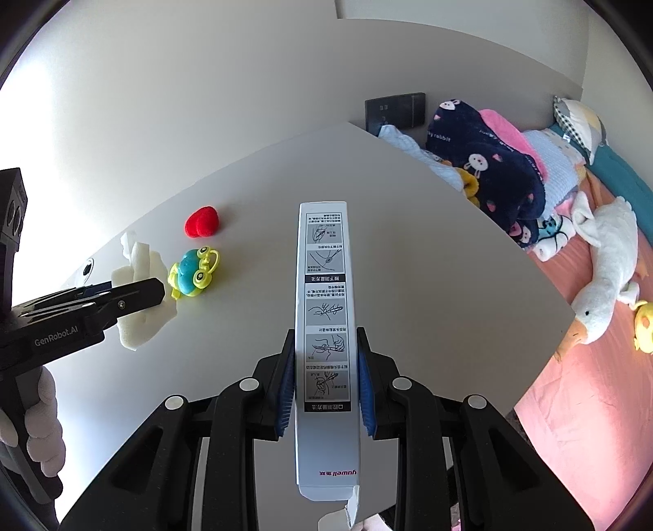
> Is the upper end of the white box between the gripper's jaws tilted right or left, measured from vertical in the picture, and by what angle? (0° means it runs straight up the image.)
left by 1 deg
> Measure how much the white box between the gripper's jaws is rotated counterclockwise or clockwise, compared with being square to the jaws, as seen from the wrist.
counterclockwise by 2 deg
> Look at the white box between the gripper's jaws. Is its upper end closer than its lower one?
nope
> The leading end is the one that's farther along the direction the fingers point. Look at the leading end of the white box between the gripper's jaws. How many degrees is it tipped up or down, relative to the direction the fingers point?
up by 49 deg
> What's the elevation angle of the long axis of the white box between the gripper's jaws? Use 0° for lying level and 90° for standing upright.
6 deg
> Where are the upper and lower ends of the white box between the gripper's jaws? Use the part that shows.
(322, 201) and (329, 503)
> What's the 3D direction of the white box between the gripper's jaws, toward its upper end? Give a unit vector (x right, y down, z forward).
x=-0.02, y=-0.88, z=0.47
